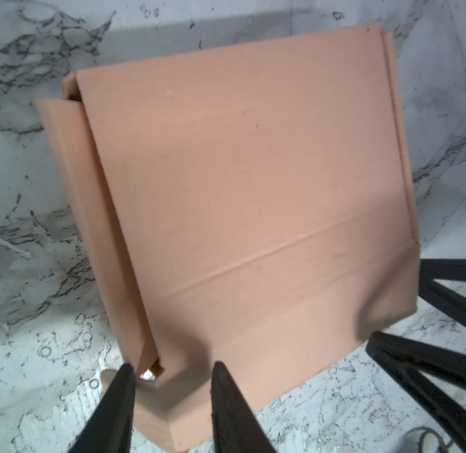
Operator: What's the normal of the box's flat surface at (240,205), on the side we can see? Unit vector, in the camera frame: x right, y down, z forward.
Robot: (0.51, 0.02, -0.86)
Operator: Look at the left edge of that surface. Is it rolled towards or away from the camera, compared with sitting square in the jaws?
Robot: Towards the camera.
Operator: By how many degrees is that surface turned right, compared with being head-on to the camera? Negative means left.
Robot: 32
